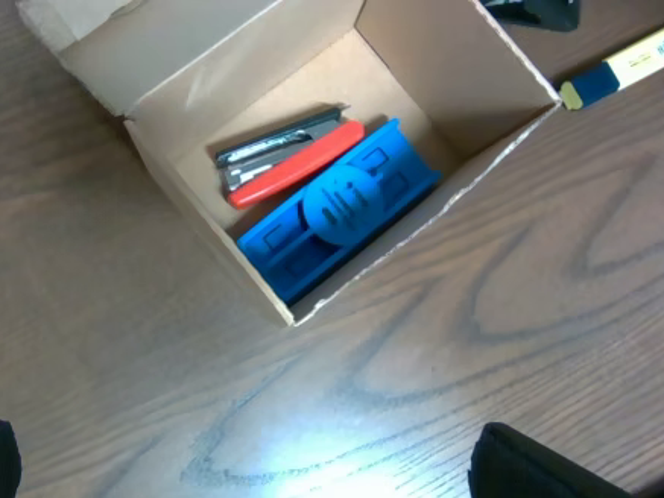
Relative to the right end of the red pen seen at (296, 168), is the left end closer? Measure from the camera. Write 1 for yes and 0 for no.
1
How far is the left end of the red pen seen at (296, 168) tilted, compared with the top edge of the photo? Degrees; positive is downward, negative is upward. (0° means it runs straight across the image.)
31
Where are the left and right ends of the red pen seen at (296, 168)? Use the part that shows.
(231, 206) and (364, 127)
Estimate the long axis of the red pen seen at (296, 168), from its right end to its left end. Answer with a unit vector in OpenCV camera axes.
[-0.82, 0.51, -0.25]
